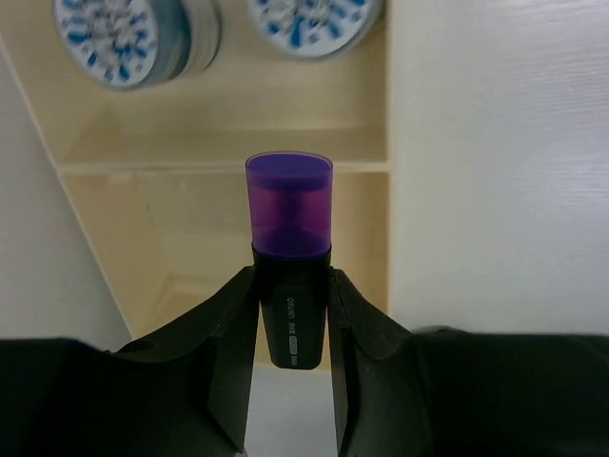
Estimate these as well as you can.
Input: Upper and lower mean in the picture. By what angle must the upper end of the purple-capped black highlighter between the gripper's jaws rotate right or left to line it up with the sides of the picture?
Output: turn it right by 2 degrees
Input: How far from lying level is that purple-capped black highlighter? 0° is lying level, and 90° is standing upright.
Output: 4 degrees
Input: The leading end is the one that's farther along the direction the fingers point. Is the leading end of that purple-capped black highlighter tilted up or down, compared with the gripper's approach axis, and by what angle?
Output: up by 67 degrees
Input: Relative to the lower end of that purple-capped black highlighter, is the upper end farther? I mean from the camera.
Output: no
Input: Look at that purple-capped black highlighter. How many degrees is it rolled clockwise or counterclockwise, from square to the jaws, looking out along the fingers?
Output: 0 degrees
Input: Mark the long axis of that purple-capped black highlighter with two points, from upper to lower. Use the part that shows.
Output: <288, 151> and <295, 369>
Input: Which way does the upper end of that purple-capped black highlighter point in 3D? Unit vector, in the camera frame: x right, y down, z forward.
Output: (-0.01, -0.90, -0.44)
